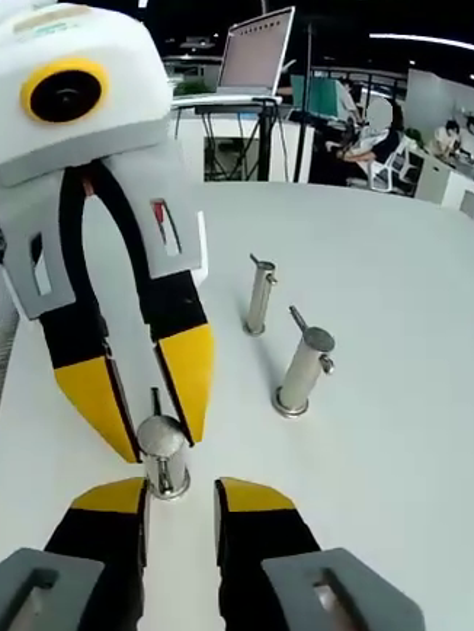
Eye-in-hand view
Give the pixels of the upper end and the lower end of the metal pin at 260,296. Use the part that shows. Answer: 268,258 and 252,335
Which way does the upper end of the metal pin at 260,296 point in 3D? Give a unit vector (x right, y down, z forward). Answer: [0.13, -0.74, -0.66]
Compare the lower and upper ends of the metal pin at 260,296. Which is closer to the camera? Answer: Upper
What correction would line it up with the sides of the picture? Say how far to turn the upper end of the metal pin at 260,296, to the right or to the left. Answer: Turn it 12° left
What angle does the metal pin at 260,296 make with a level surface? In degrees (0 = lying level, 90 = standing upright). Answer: 89°
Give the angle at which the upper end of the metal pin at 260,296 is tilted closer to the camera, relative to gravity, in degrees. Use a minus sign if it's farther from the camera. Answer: 0
